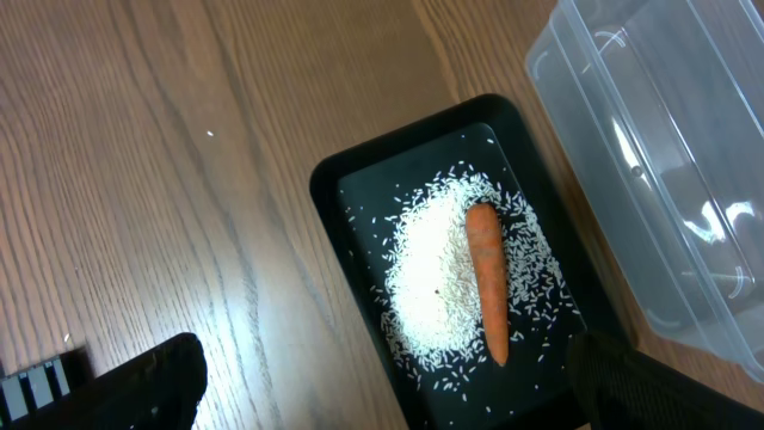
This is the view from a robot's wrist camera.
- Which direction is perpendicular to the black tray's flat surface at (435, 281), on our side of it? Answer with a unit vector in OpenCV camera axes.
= [0.04, -0.13, -0.99]
